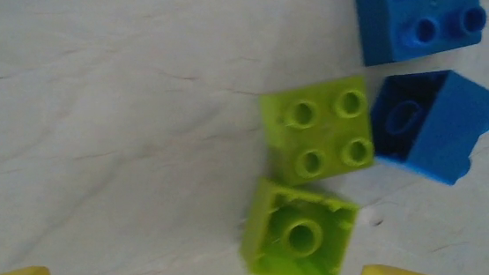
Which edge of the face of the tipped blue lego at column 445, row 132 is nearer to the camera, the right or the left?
left
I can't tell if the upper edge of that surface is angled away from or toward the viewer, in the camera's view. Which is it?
toward
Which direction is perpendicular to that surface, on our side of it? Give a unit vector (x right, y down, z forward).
x=0.24, y=0.12, z=-0.96
